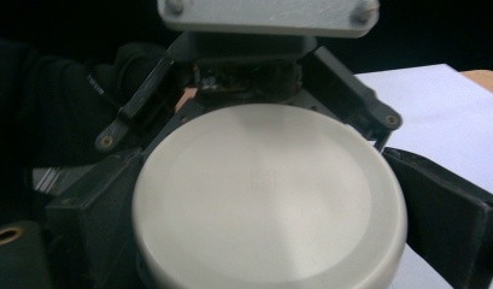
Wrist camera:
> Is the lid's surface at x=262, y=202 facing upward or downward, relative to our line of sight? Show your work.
Normal (right, down, forward): [0.00, -0.66, -0.75]
Result: up
